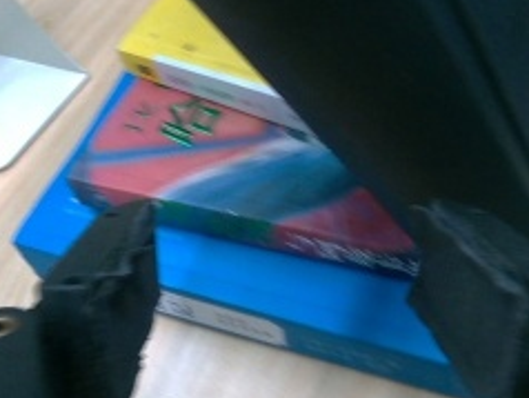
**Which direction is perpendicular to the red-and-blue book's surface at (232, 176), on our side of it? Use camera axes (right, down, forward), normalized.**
(-0.15, -0.59, -0.79)

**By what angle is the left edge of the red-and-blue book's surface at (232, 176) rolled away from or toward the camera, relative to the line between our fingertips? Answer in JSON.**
{"direction": "away", "degrees": 9}

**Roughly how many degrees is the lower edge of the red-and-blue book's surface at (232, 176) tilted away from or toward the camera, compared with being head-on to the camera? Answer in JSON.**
{"direction": "toward", "degrees": 40}

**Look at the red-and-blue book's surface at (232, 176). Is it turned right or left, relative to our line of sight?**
left

